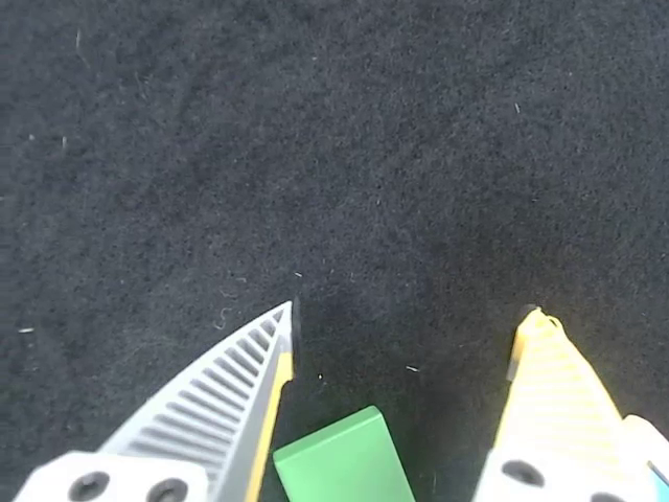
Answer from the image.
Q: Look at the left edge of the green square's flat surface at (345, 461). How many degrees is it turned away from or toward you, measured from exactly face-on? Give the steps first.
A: Normal (right, down, forward): x=0.26, y=-0.02, z=-0.96
Result: 18 deg toward me
